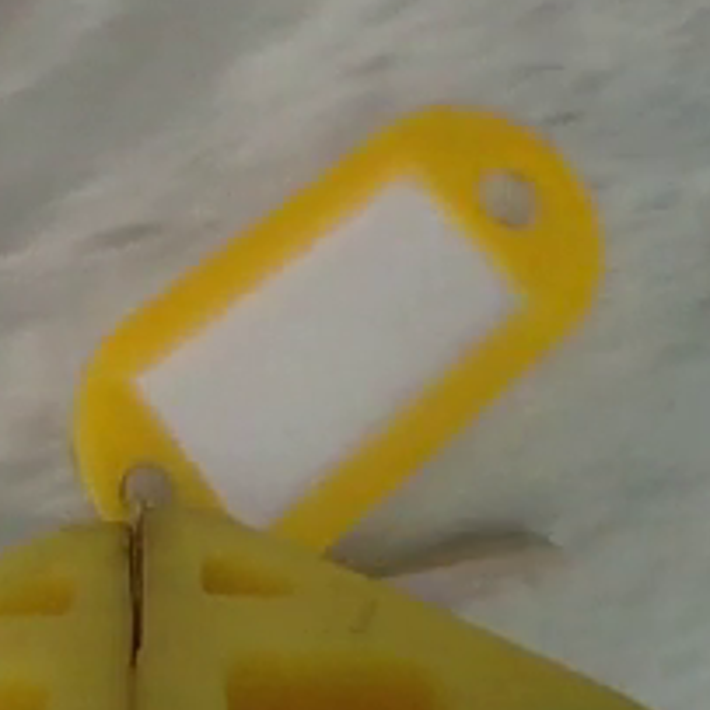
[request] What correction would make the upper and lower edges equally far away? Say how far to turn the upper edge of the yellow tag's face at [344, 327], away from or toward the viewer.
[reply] 0 degrees
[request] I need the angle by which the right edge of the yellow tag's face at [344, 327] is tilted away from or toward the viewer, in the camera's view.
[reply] Away by 12 degrees
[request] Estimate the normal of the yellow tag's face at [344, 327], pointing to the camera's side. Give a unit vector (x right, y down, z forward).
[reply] x=0.21, y=0.01, z=-0.98
